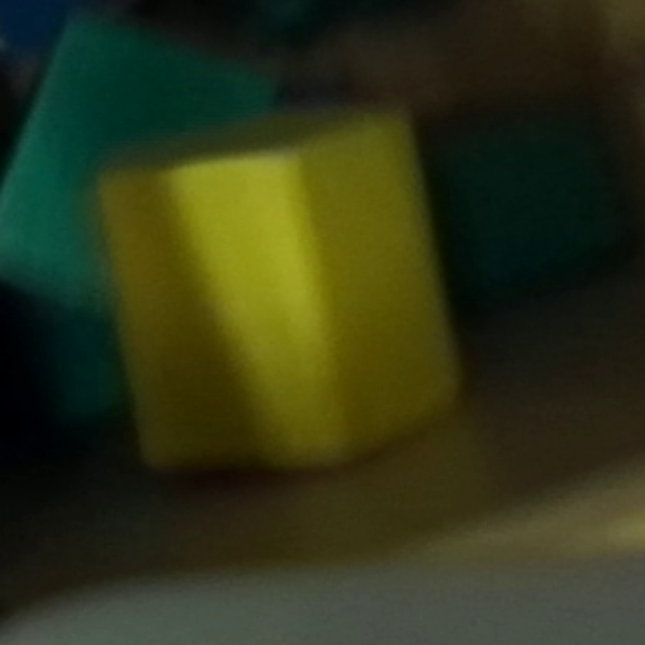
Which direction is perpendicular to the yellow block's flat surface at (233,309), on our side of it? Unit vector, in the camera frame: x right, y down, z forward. (-0.50, 0.10, -0.86)
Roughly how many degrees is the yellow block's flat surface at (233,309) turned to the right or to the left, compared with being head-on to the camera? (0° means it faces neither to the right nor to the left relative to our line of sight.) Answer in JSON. {"direction": "left", "degrees": 32}
